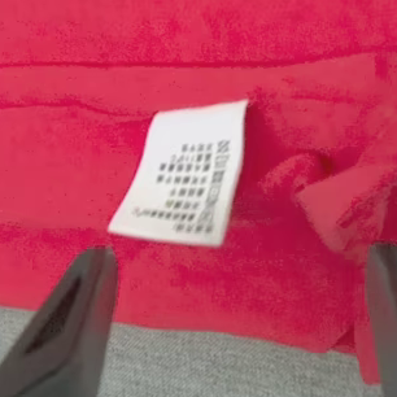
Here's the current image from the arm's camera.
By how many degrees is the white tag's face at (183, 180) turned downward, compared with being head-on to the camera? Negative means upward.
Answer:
-18
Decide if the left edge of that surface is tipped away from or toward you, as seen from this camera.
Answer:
away
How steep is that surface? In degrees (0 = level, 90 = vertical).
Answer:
25 deg
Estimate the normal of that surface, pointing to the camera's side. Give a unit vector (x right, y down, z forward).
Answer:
x=-0.48, y=-0.25, z=-0.84
